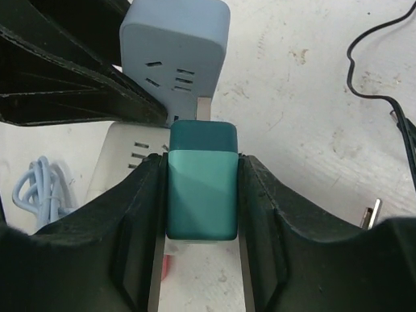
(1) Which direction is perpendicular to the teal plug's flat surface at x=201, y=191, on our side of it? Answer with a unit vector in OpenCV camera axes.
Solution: x=0.12, y=-0.28, z=-0.95
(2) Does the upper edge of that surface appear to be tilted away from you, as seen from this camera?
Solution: yes
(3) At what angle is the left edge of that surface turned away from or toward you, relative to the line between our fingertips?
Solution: 7 degrees toward me
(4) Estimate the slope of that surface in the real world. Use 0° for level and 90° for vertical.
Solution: 42 degrees
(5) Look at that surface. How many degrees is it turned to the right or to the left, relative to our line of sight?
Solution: 6 degrees to the right
